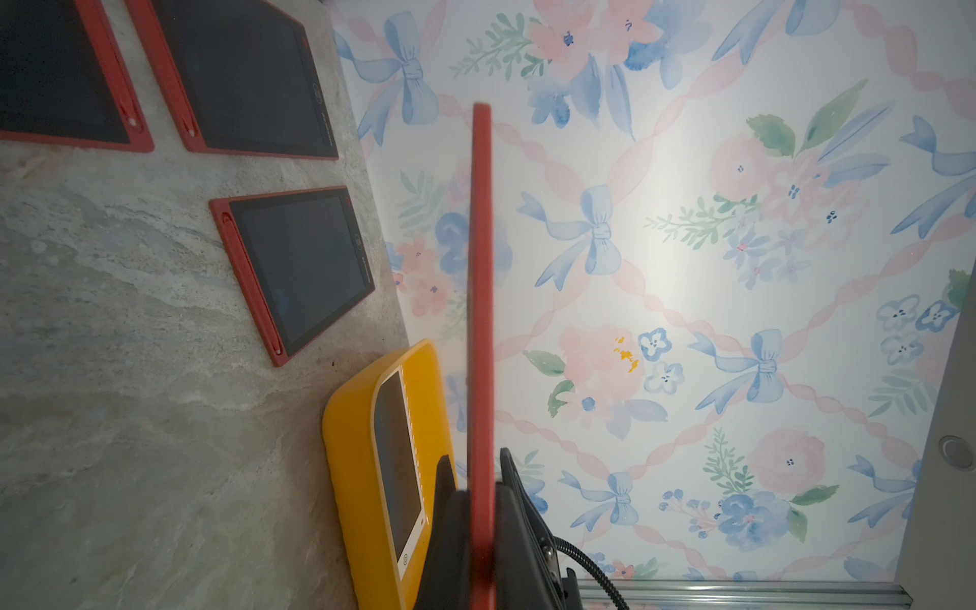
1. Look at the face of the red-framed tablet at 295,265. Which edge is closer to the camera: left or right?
Left
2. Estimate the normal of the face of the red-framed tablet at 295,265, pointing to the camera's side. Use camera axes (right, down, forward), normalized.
[0.98, -0.11, -0.14]
